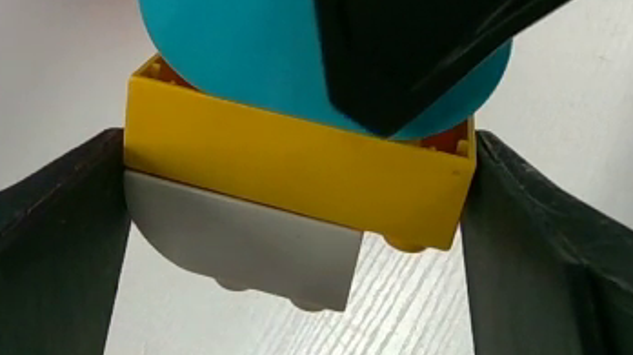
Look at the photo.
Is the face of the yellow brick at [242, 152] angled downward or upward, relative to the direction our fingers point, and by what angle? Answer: 30° upward
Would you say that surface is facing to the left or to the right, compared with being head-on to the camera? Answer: to the left
